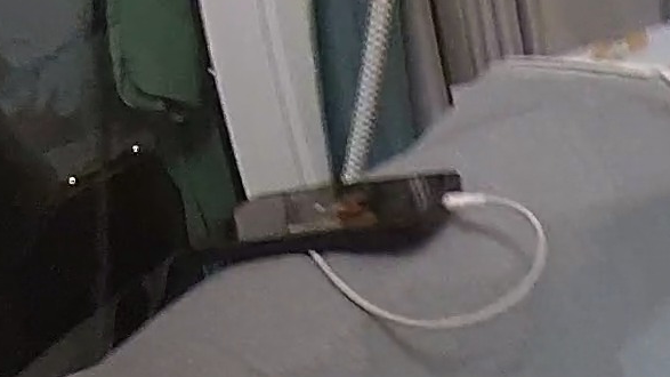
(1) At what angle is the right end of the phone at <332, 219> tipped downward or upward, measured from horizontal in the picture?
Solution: 6° up
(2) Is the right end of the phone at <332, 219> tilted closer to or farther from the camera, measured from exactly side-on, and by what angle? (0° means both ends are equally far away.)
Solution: 31° closer
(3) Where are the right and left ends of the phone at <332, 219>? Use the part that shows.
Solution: <460, 208> and <206, 235>
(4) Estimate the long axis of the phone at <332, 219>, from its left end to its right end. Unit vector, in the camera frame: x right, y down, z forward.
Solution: [0.87, -0.05, -0.50]
